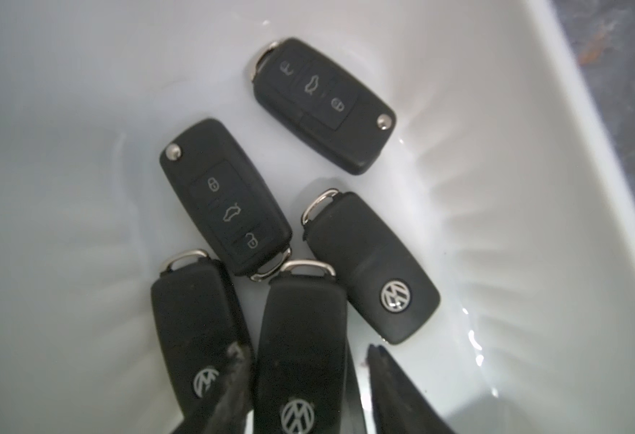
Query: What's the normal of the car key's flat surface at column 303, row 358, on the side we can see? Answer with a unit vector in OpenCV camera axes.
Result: x=0.10, y=-0.17, z=-0.98
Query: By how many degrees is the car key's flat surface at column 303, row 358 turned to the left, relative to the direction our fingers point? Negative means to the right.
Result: -5
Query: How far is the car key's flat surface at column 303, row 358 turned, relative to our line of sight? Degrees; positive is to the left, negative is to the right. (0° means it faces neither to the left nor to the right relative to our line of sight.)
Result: -3
